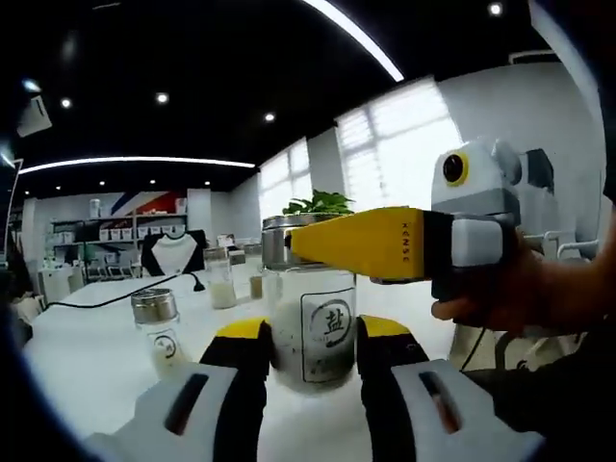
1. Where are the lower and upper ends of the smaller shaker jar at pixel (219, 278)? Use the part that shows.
(225, 308) and (215, 247)
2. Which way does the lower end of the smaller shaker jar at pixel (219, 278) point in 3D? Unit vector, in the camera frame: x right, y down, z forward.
(0.12, 0.99, -0.04)
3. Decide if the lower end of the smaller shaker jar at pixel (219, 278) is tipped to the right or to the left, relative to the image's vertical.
To the right.
